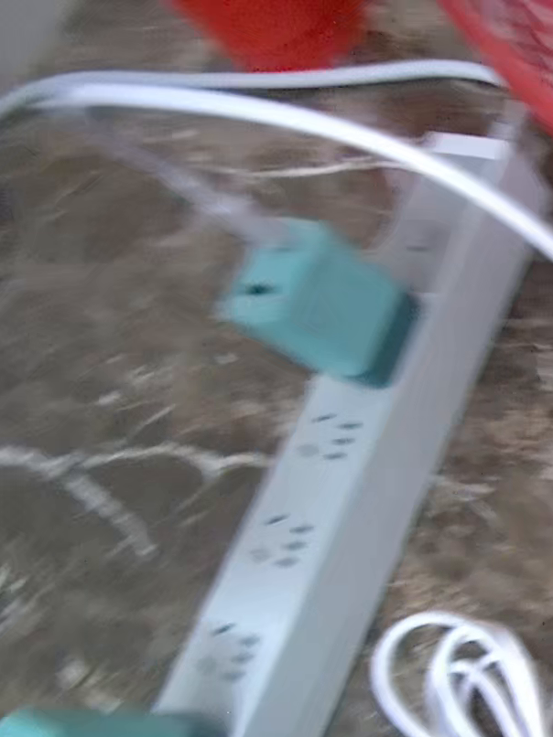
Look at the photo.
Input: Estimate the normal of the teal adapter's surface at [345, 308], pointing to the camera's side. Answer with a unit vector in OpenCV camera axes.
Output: x=0.52, y=0.09, z=-0.85
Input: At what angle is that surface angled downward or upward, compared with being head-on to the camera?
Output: 4° downward
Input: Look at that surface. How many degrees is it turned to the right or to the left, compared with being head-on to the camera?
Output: 35° to the right
